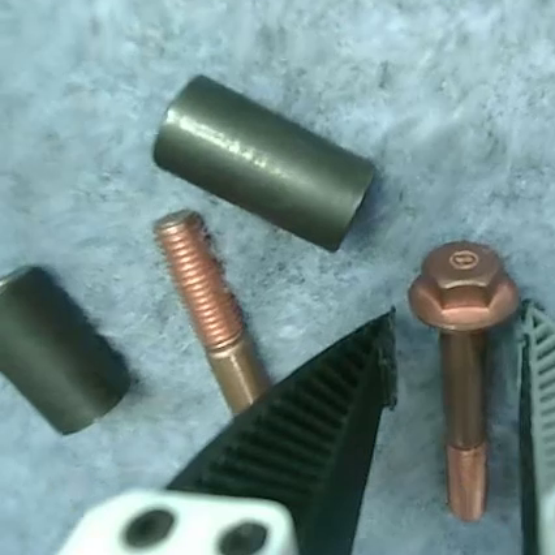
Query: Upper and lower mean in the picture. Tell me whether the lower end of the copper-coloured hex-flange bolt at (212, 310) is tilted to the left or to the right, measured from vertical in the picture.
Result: To the right
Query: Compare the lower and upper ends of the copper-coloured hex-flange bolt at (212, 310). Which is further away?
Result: The lower end
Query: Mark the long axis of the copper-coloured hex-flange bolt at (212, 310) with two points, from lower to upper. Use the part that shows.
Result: (254, 404) and (169, 214)
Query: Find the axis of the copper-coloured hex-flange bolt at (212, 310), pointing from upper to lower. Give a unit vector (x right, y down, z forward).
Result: x=0.34, y=0.88, z=0.34
